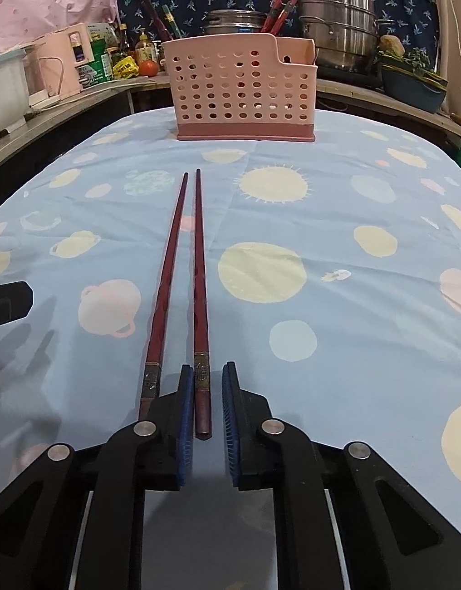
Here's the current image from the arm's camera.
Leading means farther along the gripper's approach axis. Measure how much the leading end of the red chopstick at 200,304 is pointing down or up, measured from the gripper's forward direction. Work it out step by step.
Ends: upper 198,169; lower 203,439
Axis, lower to upper (right, down, forward): (-0.08, -0.76, 0.65)
Fingers: (-0.07, -0.22, 0.97)
Result: 37 degrees up
